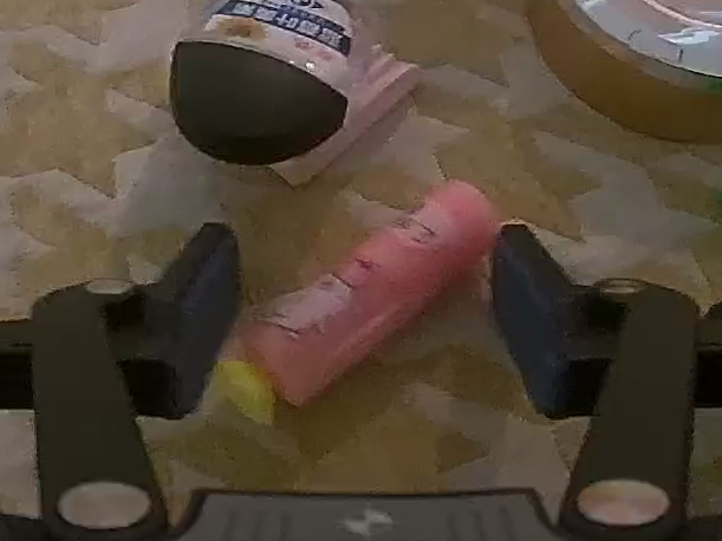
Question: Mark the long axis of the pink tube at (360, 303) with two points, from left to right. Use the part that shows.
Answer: (229, 400) and (489, 201)

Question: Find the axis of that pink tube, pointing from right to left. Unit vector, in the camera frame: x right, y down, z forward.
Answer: (-0.75, 0.57, -0.34)

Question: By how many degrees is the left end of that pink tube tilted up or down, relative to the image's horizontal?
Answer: 37° down

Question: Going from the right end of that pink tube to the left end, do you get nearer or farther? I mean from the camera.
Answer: nearer

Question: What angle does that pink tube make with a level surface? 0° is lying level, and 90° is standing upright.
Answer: 1°

